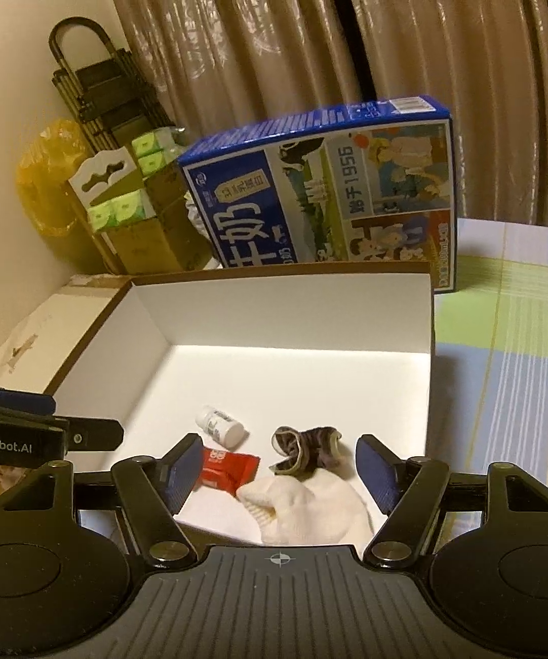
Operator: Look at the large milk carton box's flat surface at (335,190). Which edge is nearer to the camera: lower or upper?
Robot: Upper
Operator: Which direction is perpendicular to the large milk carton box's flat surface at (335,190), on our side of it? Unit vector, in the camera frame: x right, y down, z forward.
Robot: [-0.12, 0.70, -0.71]
